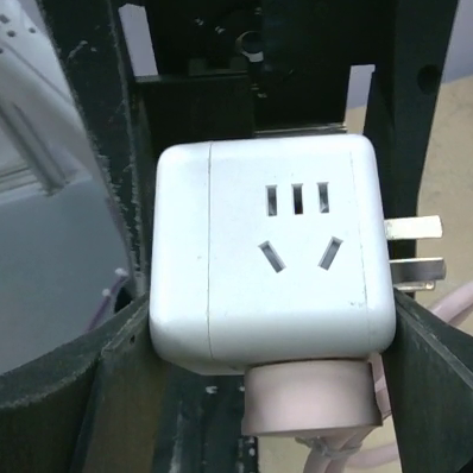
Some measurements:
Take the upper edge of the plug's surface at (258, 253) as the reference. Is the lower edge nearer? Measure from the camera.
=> Yes
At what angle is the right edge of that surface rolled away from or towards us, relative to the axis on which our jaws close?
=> 2 degrees towards
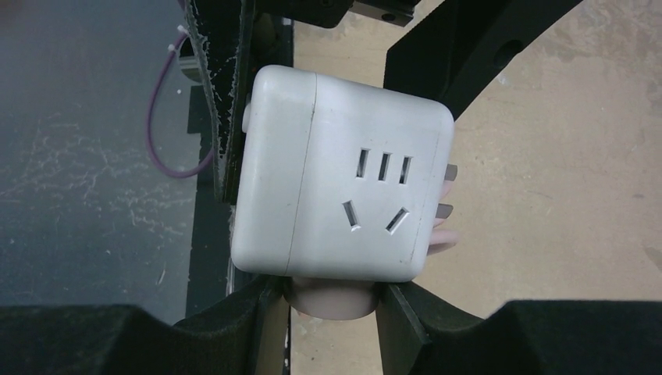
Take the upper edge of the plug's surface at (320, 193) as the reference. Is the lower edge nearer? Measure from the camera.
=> No
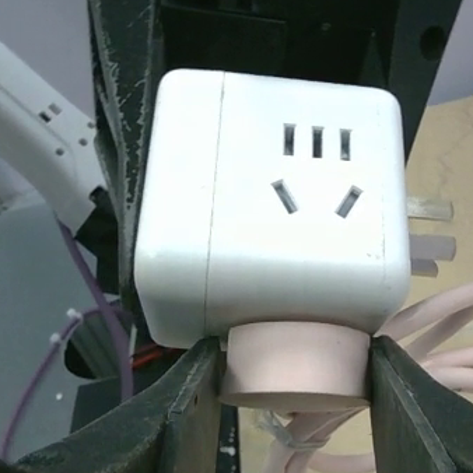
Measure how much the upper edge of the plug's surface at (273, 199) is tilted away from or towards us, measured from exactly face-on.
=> 26 degrees away
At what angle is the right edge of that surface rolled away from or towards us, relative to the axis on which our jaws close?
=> 7 degrees away
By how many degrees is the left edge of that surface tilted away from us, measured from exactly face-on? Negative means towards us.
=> -5
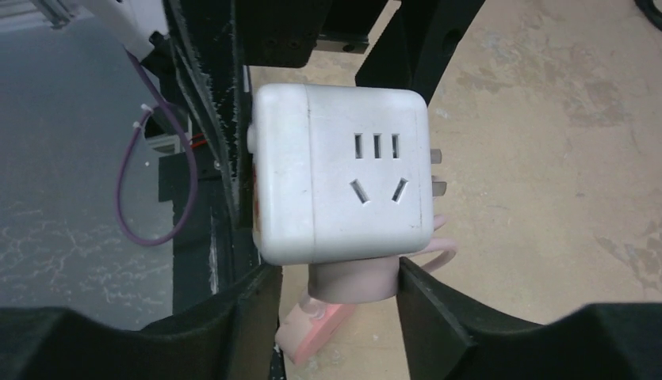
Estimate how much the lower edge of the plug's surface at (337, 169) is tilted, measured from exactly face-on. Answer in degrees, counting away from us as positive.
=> -7
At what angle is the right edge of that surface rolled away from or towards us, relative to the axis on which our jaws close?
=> 18 degrees away
